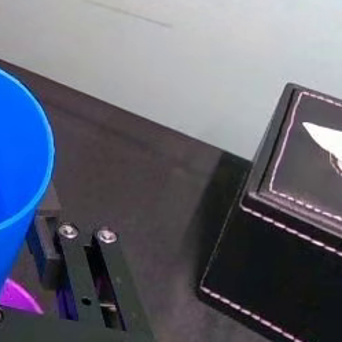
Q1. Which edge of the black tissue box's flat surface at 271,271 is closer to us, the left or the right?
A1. the right edge

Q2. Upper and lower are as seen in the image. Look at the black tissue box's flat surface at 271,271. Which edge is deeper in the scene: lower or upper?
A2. the lower edge

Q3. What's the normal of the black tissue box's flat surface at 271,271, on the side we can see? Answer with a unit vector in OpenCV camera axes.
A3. (-0.32, 0.59, -0.74)

